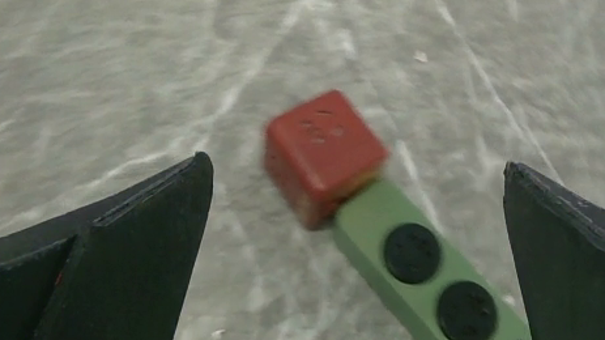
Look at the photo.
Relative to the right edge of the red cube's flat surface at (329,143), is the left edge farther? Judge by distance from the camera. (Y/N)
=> N
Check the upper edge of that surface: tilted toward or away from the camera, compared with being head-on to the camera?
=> Away from the camera
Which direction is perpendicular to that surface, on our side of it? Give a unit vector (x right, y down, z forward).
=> (0.08, -0.42, -0.91)
